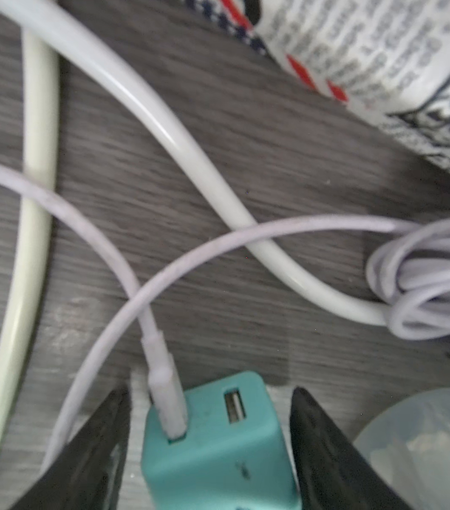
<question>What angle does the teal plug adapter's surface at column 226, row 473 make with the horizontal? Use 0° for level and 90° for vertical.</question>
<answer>12 degrees</answer>
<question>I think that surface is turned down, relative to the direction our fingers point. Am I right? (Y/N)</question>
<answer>N</answer>
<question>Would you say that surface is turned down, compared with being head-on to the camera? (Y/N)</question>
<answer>Y</answer>
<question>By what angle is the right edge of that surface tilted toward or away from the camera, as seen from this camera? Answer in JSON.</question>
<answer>{"direction": "away", "degrees": 8}</answer>
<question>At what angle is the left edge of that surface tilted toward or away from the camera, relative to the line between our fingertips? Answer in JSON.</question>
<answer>{"direction": "toward", "degrees": 2}</answer>
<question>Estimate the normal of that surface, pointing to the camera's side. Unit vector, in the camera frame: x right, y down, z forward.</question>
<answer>x=0.11, y=0.11, z=-0.99</answer>
